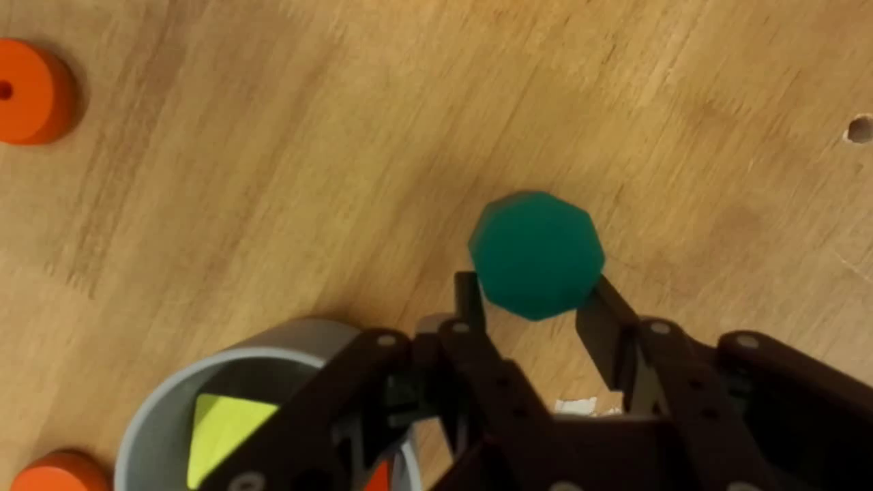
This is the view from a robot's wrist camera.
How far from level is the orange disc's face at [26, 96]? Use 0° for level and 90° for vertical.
0°
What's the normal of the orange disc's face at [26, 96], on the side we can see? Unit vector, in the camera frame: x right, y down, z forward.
x=-0.05, y=0.12, z=-0.99
